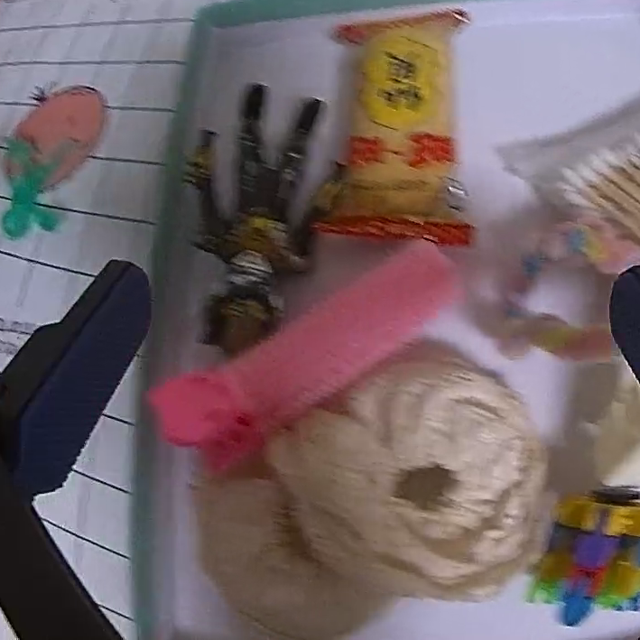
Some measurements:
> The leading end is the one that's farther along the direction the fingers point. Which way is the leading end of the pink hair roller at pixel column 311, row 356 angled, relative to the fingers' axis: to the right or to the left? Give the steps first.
Ends: right column 448, row 254; left column 169, row 448
Axis, left to right (right, down, forward): (0.81, -0.58, 0.08)
Fingers: (0.09, -0.60, 0.79)
Result: right
